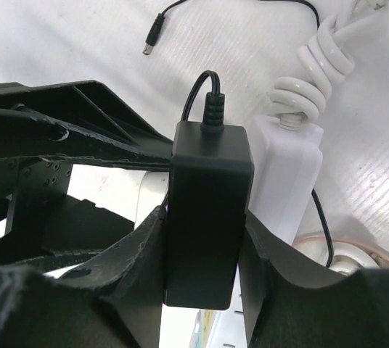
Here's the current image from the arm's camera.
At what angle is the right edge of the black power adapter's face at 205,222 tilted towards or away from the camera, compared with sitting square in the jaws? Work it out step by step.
Normal (right, down, forward): x=-0.06, y=0.35, z=-0.93
Line between the fingertips: x=1.00, y=0.00, z=-0.05
Result: 1 degree towards
